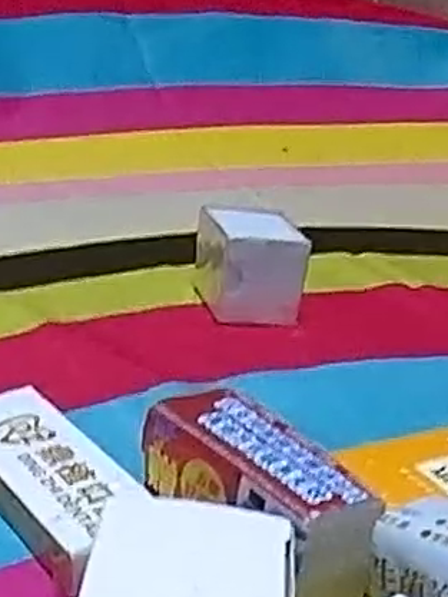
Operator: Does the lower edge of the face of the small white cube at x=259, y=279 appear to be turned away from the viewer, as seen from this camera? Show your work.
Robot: Normal (right, down, forward): [0.25, 0.25, -0.94]
Result: Yes
